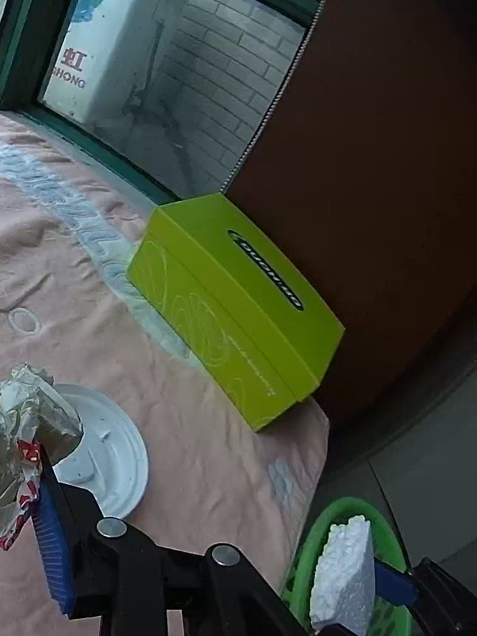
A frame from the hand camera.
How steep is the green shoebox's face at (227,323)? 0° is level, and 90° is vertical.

84 degrees

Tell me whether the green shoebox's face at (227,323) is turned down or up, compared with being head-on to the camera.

down

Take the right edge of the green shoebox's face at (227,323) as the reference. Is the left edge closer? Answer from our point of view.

nope

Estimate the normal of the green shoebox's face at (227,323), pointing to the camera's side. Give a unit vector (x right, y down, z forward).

x=-0.42, y=0.31, z=-0.86

